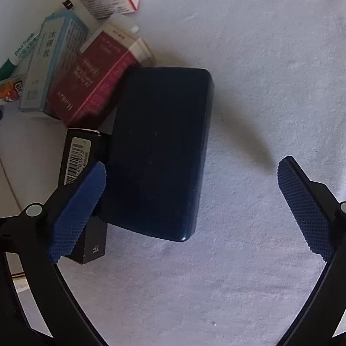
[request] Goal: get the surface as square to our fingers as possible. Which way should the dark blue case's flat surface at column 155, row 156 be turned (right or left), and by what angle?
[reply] Turn it 10° right
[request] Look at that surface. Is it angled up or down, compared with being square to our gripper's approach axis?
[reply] Up
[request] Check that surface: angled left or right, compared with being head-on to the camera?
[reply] Left
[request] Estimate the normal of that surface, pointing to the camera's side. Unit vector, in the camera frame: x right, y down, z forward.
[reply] x=-0.23, y=-0.01, z=-0.97
